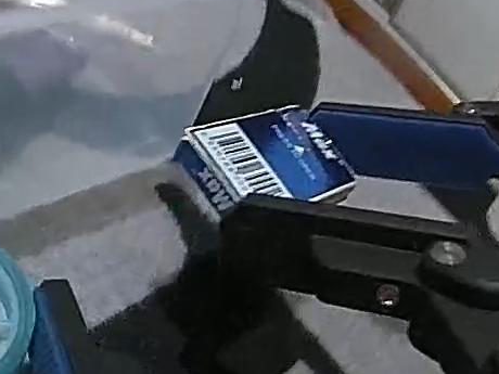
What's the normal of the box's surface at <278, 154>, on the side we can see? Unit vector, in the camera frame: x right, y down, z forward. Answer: x=0.54, y=-0.61, z=-0.59
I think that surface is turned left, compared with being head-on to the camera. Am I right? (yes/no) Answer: no
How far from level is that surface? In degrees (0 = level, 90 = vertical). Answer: 10°
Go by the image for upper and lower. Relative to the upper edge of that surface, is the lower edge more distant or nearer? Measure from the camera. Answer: nearer
